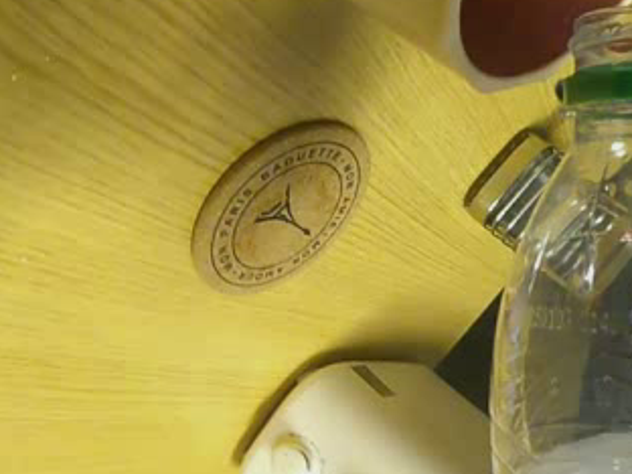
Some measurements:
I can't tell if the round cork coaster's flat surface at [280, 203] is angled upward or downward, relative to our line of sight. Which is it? Downward.
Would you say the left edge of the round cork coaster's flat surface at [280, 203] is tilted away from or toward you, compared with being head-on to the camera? Toward me.
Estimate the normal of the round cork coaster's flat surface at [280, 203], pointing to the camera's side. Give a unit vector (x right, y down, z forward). (0.66, 0.47, -0.58)
